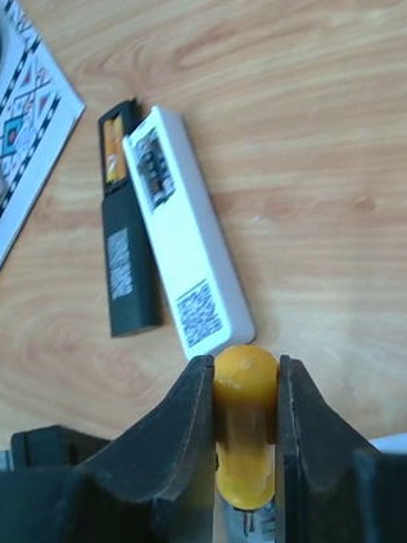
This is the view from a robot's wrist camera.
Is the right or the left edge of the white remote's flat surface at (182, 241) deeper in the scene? Left
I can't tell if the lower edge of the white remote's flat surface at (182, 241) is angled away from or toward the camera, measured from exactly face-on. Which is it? Toward
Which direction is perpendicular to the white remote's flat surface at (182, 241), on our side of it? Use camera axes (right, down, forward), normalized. x=-0.71, y=-0.13, z=-0.69
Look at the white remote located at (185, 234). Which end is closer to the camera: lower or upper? Lower
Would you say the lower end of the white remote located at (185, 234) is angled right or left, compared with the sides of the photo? Right
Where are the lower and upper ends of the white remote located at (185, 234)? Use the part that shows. (226, 350) and (142, 110)
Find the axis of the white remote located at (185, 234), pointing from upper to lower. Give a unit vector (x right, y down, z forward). x=0.30, y=0.84, z=-0.45
